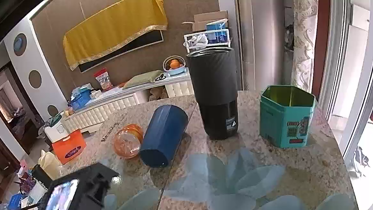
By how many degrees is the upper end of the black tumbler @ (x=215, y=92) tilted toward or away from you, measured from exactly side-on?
27° toward me.
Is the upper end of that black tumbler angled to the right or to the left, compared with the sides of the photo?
To the left.
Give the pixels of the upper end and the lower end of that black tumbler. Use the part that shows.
(x=207, y=45) and (x=223, y=139)
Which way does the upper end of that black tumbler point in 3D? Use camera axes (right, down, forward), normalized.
x=-0.25, y=-0.85, z=-0.46
